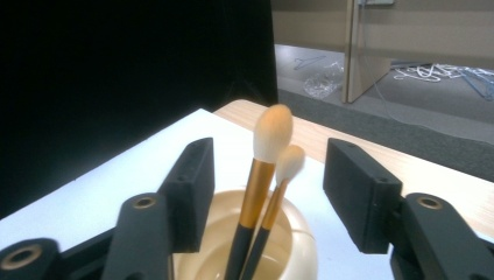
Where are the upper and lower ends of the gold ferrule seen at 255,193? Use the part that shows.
264,161 and 247,227
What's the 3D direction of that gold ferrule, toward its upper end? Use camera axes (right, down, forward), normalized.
x=0.23, y=-0.96, z=-0.19
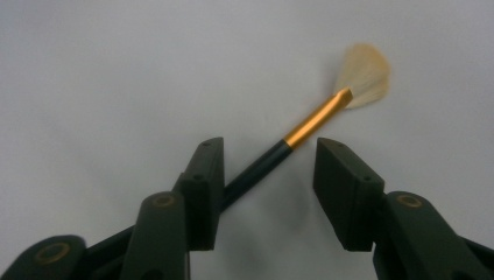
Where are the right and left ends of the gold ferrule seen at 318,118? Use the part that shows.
350,90 and 287,144
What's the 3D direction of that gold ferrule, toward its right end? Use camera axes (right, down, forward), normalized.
x=0.76, y=-0.65, z=-0.01
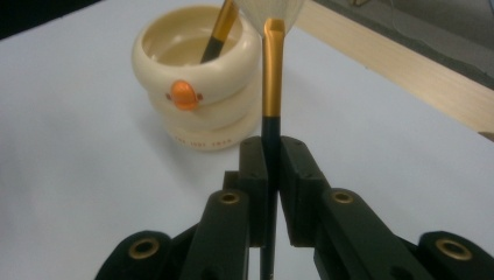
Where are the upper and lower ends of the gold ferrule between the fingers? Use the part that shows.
273,19 and 272,116
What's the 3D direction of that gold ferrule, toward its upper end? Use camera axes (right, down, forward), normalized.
x=0.01, y=-0.99, z=-0.13
